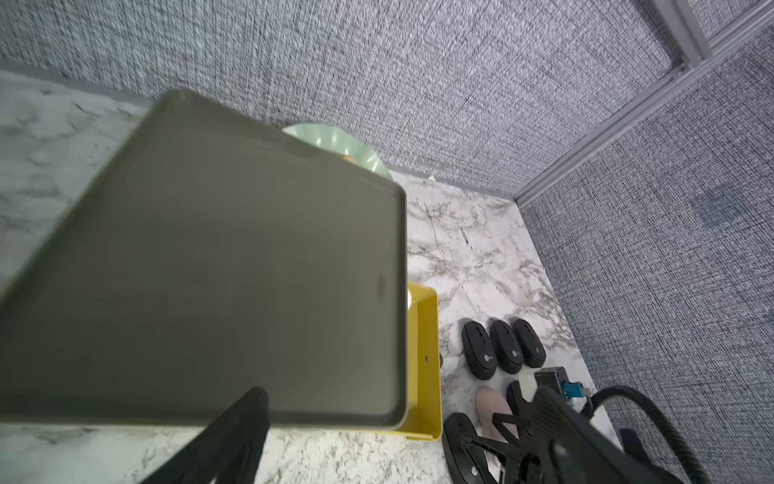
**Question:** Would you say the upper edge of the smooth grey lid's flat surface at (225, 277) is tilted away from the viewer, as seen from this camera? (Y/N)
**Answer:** Y

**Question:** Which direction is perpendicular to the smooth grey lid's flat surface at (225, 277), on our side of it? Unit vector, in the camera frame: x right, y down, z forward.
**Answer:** x=0.47, y=-0.38, z=-0.80

